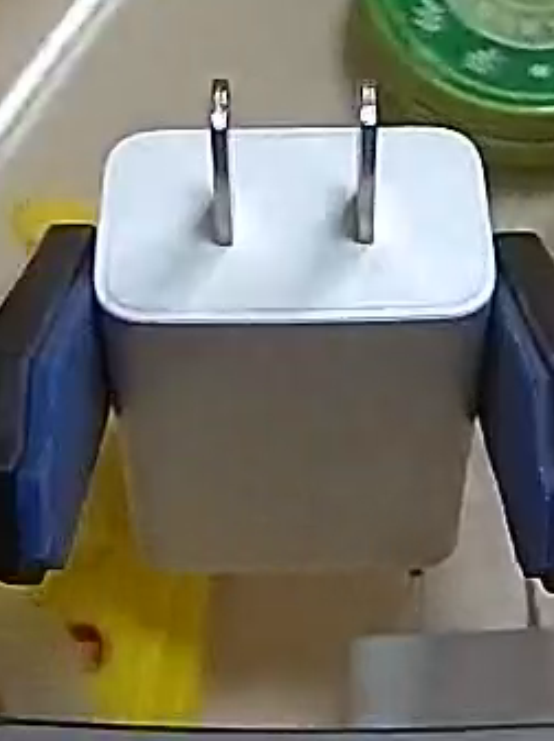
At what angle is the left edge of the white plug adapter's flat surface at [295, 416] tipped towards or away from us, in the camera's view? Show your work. Normal (right, down, forward): x=0.00, y=0.79, z=-0.61
Result: 1 deg towards us
